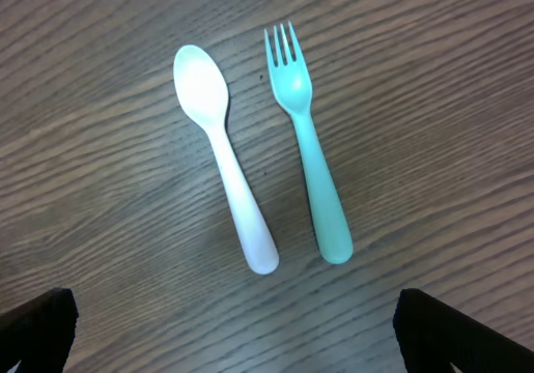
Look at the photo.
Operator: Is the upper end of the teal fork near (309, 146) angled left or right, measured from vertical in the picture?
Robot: Left.
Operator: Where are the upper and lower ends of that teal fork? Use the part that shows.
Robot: (274, 26) and (341, 263)
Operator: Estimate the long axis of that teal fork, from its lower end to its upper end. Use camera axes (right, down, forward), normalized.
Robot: (-0.28, -0.96, -0.09)
